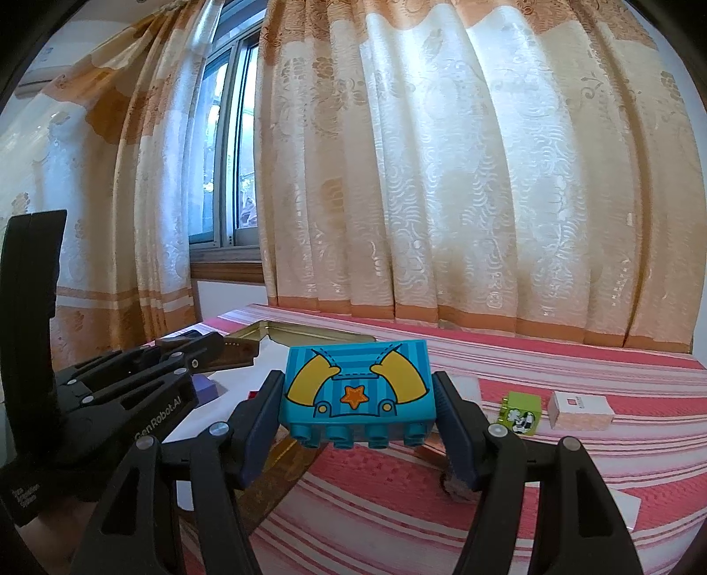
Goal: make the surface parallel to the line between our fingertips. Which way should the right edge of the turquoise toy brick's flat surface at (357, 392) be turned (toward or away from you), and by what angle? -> turn it away from me by 7°
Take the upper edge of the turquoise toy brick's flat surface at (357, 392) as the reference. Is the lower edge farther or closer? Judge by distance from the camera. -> closer
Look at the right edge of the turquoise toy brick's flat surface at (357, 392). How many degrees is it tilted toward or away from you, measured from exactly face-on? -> toward by 7°
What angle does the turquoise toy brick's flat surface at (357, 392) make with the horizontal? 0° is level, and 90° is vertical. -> 32°
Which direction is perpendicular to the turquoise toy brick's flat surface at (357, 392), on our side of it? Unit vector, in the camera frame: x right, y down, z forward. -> (-0.12, -0.72, -0.69)
